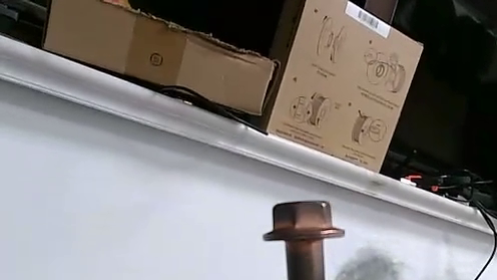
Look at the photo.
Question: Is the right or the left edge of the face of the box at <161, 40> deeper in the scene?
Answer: the right edge

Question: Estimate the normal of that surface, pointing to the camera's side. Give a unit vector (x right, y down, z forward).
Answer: (0.37, 0.08, -0.93)

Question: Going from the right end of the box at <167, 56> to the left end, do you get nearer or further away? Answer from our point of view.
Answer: nearer

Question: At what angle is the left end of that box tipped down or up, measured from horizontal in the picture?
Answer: up by 17°

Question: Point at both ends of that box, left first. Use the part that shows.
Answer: <47, 20> and <270, 87>

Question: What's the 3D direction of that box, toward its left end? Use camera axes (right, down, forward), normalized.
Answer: (-0.91, -0.19, -0.38)

